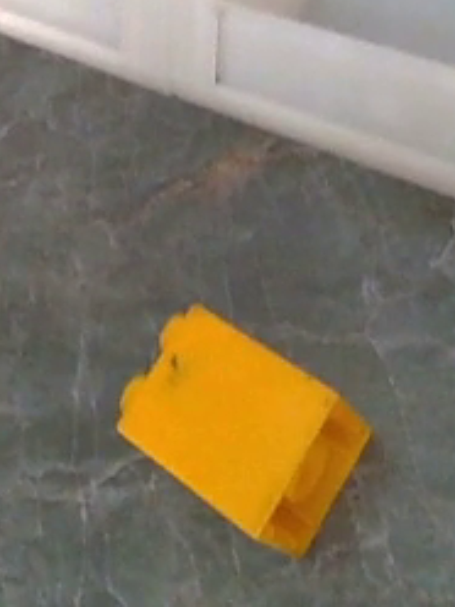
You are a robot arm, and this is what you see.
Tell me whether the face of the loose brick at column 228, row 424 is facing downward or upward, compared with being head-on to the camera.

up

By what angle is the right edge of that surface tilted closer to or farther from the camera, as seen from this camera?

20° closer

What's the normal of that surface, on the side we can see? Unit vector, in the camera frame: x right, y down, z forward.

[-0.33, -0.31, -0.89]

